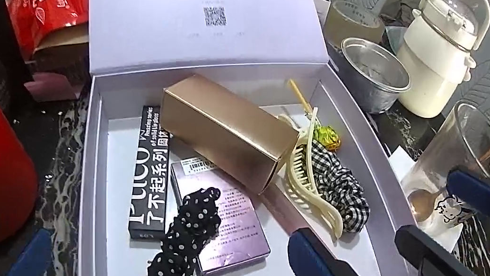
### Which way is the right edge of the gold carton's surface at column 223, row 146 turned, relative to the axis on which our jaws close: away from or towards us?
Towards us.

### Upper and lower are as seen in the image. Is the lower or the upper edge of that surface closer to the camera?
The upper edge.

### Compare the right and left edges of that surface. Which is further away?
The left edge.

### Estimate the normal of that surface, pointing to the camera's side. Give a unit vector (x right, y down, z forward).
(-0.48, 0.42, -0.77)

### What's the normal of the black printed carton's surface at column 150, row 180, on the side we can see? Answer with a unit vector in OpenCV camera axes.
(0.19, -0.62, -0.76)

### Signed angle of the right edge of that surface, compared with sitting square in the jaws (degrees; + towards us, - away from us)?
2

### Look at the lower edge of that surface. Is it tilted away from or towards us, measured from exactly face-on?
Towards us.

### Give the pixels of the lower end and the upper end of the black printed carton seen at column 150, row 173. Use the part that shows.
column 147, row 240 and column 153, row 105

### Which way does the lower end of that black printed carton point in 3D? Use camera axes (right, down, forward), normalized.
(0.15, 0.79, -0.60)

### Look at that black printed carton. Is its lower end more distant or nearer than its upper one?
Nearer.

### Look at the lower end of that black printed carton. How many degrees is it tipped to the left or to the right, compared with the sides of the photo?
3 degrees to the left.

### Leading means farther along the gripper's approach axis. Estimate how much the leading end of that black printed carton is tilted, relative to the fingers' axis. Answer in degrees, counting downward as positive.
-38

